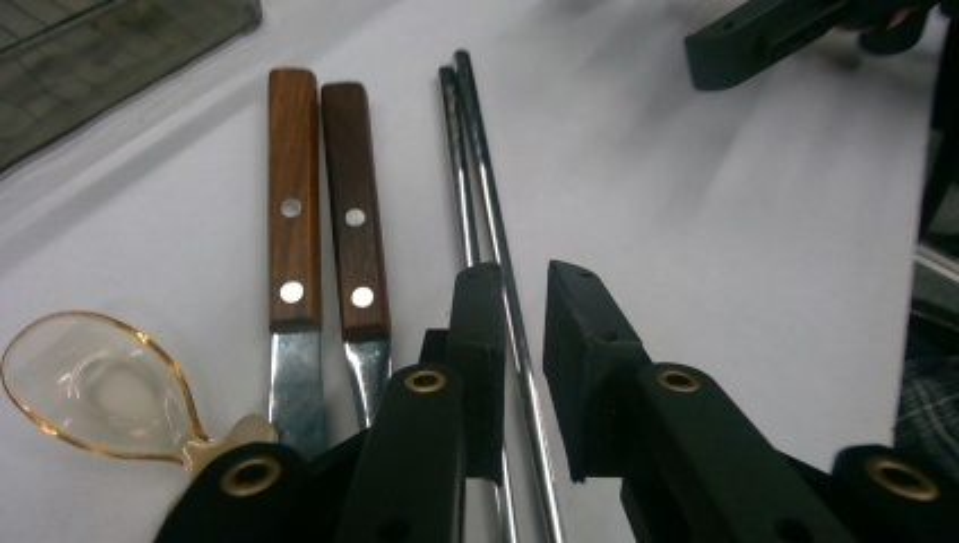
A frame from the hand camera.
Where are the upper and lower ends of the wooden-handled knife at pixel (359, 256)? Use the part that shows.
(342, 82) and (376, 424)

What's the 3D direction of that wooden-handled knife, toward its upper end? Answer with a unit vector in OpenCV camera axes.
[-0.19, -0.89, 0.42]

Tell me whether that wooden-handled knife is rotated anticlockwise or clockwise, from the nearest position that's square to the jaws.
Anticlockwise.

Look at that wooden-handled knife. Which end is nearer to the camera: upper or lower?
The lower end.

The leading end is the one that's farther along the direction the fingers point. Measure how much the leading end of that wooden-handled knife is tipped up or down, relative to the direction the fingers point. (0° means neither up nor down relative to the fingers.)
Up by 47 degrees.

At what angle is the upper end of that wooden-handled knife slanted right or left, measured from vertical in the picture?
Left by 6 degrees.

